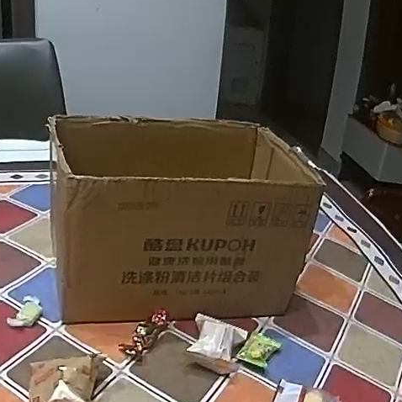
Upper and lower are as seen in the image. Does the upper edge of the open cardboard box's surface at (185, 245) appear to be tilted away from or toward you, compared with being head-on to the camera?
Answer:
toward
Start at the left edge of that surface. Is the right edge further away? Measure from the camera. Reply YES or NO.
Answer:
YES
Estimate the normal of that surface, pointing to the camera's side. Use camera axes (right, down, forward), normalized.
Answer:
(0.29, 0.49, -0.83)
